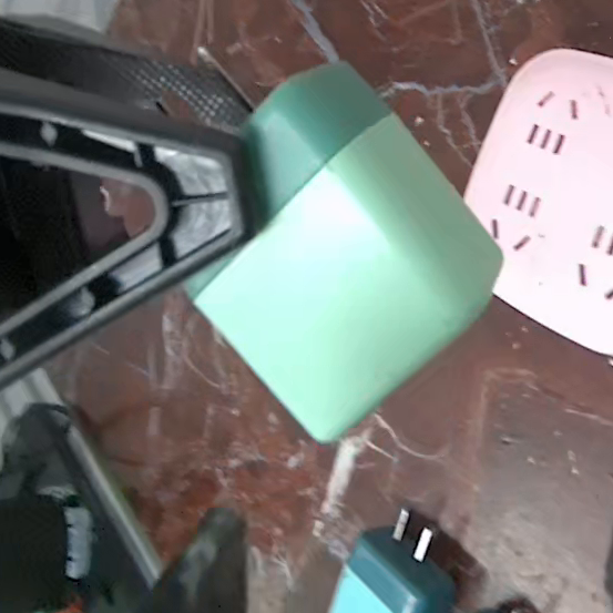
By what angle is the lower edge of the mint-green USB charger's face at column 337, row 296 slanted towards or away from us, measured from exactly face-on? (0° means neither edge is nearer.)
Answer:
26° away.
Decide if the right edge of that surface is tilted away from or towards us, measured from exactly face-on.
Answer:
Towards.
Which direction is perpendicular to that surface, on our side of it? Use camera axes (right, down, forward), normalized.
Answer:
x=-0.38, y=0.42, z=-0.82
